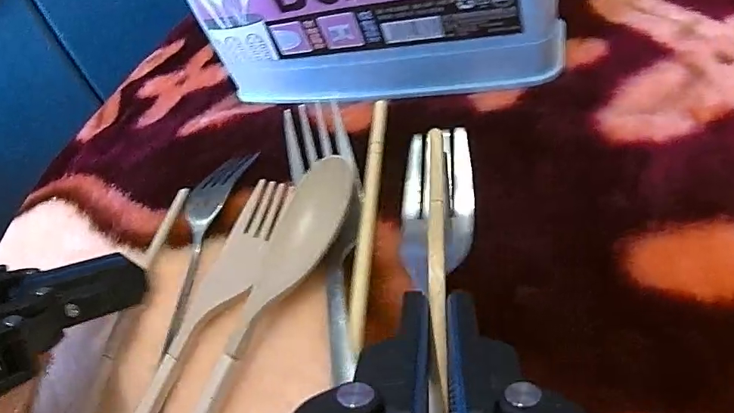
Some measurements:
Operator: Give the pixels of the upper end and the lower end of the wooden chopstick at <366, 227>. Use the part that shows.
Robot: <382, 100> and <354, 355>
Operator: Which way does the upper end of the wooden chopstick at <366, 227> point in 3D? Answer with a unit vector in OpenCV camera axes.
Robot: [0.10, -0.81, 0.57]
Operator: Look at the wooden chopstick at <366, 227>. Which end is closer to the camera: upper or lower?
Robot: lower
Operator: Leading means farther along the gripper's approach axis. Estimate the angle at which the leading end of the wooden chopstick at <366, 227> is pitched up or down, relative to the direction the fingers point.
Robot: up by 37°
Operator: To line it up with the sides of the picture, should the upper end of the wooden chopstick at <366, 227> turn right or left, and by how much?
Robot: turn it left by 6°
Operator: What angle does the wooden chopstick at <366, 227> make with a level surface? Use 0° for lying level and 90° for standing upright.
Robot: 4°
